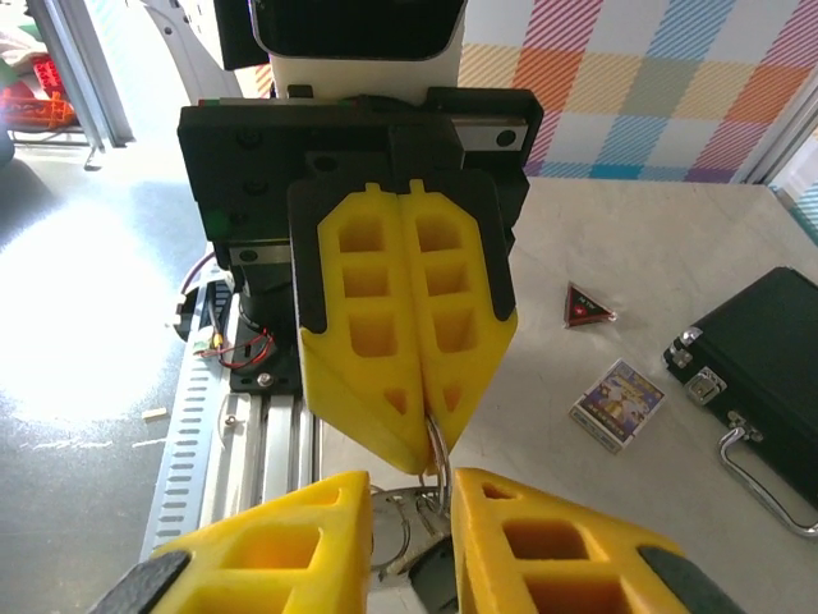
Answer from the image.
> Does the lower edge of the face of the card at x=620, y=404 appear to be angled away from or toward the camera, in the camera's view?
toward
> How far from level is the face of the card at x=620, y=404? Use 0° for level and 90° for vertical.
1 degree
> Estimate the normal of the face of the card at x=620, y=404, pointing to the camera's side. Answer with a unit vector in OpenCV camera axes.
[0.09, -0.61, -0.79]
